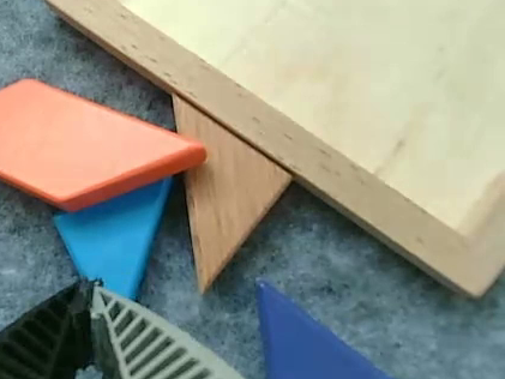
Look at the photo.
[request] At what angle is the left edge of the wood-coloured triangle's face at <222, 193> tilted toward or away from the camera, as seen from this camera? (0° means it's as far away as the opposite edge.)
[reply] Toward the camera by 1 degree
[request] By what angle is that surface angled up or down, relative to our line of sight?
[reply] Up by 7 degrees
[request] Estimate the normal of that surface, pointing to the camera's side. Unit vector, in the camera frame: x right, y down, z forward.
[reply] [0.07, -0.13, -0.99]
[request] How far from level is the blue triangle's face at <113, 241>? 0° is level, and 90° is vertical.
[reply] 3 degrees
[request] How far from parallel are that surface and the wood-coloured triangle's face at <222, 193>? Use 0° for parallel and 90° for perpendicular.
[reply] 2 degrees
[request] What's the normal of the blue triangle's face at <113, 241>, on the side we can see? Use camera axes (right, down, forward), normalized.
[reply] [0.04, -0.15, -0.99]
